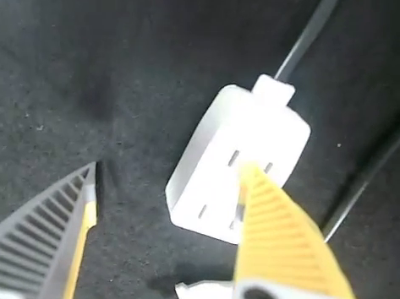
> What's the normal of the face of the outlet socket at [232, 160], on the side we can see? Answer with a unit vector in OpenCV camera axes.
(0.29, 0.39, -0.87)
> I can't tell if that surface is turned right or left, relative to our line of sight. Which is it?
right
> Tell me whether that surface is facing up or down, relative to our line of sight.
down
